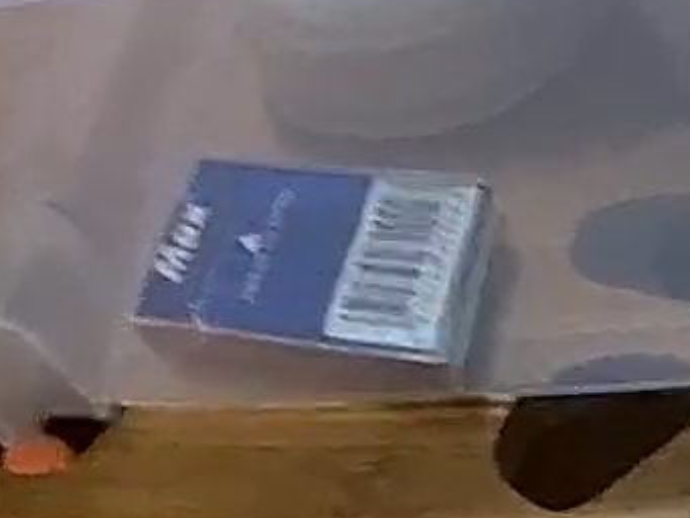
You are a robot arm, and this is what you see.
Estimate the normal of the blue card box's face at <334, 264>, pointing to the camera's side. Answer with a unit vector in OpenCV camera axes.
x=-0.14, y=0.83, z=-0.55
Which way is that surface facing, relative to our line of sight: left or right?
Left.
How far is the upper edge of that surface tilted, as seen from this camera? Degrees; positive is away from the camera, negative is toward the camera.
-57
